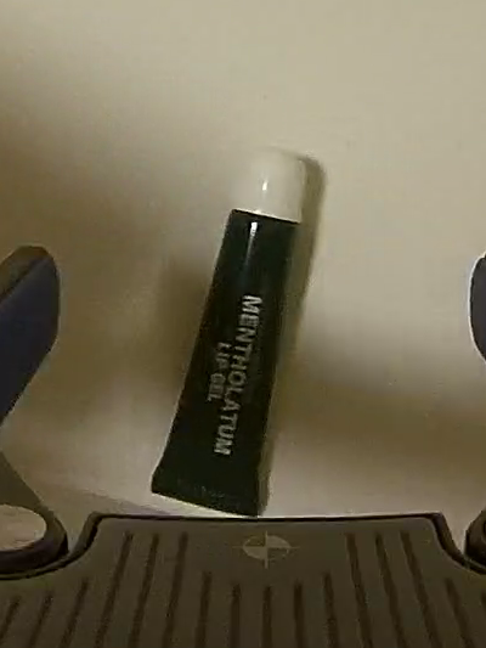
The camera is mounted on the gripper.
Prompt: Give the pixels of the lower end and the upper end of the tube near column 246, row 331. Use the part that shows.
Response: column 201, row 508 and column 289, row 153

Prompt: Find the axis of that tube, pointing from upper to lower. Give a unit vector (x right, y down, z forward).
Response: [-0.24, 0.97, 0.09]

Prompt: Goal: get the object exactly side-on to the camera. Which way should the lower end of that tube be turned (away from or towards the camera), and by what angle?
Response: turn it 6 deg towards the camera

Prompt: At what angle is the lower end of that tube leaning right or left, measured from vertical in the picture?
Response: 14 deg left

